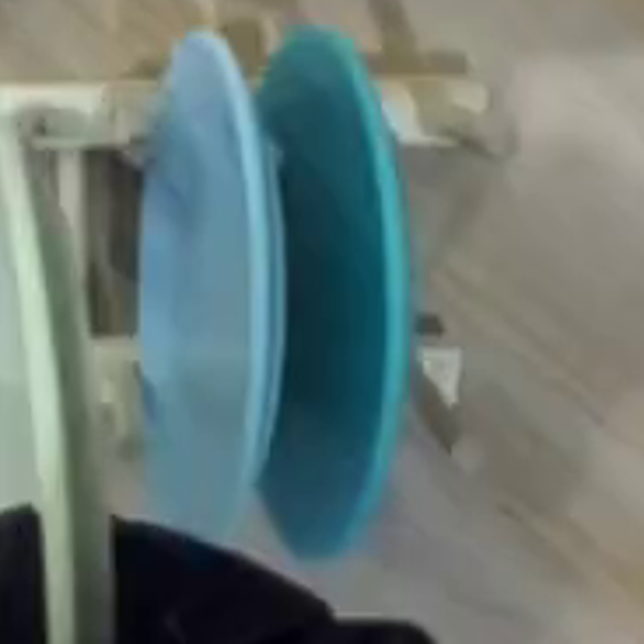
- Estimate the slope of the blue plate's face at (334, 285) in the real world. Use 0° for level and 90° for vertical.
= 76°.
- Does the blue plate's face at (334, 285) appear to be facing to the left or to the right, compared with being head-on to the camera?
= Left.
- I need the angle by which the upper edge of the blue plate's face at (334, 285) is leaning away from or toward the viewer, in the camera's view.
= Away by 1°.
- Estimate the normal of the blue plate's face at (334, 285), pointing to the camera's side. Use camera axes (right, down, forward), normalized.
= (-0.92, 0.00, -0.40)
